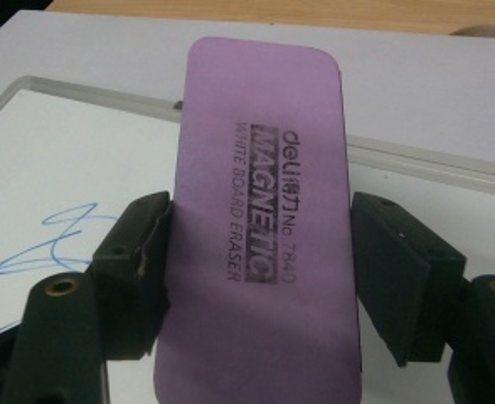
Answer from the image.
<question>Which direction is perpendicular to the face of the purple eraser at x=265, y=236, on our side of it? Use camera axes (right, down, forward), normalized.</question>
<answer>[0.06, -0.30, -0.95]</answer>
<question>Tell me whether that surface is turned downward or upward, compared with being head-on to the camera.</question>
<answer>Up</answer>
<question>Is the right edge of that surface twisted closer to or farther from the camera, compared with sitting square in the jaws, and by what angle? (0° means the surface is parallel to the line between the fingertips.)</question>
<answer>Closer by 1°</answer>
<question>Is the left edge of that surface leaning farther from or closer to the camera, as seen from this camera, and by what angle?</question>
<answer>Closer by 6°</answer>
